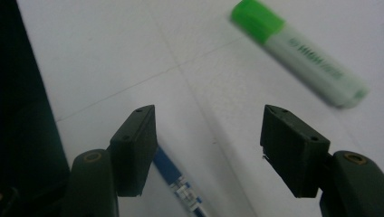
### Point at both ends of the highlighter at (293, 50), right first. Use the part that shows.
(358, 103) and (236, 4)

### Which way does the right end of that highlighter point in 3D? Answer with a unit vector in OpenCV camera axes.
x=0.70, y=0.69, z=-0.19

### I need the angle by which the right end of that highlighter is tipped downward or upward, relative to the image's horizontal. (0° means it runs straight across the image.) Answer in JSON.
{"direction": "down", "degrees": 39}

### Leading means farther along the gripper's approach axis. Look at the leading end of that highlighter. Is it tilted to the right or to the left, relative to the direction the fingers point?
left

